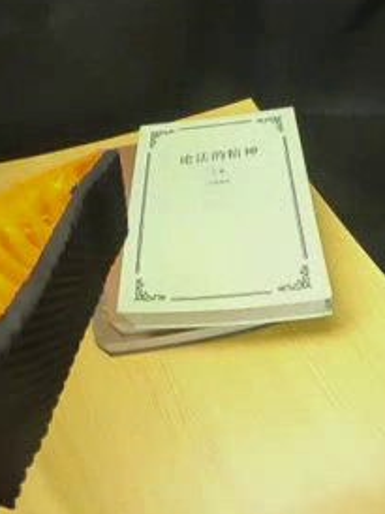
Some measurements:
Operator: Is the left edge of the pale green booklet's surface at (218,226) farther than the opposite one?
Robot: Yes
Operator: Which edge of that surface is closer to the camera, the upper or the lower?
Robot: Lower
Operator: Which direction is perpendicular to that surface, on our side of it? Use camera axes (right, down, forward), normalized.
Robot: (-0.29, -0.46, -0.84)
